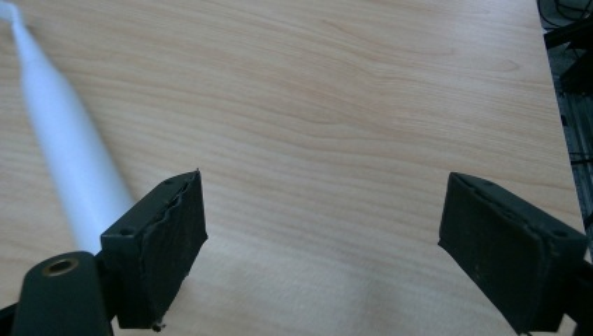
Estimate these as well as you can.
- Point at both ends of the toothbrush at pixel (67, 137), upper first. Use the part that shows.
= (4, 0) and (115, 244)
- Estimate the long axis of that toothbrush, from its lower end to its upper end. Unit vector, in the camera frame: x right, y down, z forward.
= x=-0.60, y=-0.68, z=0.42
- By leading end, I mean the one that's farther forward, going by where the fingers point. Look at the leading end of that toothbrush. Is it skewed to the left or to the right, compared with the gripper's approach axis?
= left
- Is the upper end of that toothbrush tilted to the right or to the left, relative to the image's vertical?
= left
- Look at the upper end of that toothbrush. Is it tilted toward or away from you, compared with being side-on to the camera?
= away
